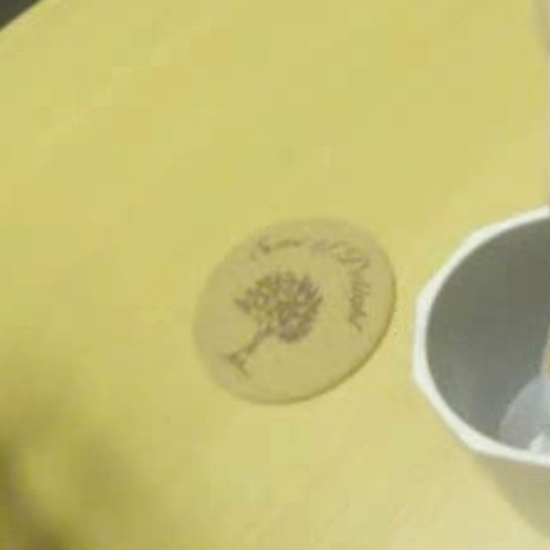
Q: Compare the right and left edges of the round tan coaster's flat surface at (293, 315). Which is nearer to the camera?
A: The right edge
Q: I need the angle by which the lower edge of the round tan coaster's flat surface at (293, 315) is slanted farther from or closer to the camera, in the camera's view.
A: 37 degrees closer to the camera
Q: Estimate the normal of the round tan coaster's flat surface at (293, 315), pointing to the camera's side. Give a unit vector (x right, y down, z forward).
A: x=-0.38, y=-0.60, z=-0.70
